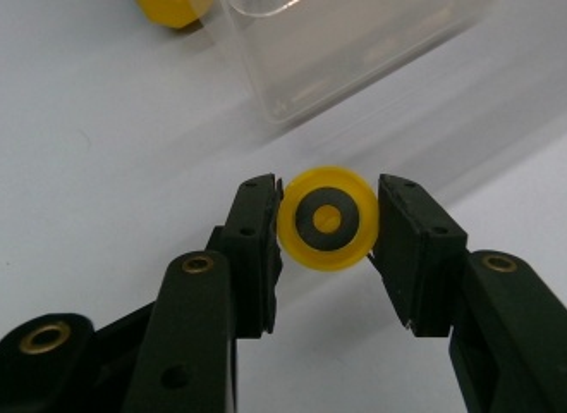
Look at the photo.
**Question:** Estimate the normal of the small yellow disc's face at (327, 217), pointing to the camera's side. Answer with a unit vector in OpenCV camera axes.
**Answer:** (-0.14, 0.04, -0.99)

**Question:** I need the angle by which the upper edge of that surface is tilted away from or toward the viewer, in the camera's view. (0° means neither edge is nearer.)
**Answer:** 4 degrees toward

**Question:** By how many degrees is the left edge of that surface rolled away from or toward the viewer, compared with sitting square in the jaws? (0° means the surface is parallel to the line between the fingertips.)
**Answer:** 5 degrees away

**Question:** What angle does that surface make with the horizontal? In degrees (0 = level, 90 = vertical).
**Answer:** 22 degrees

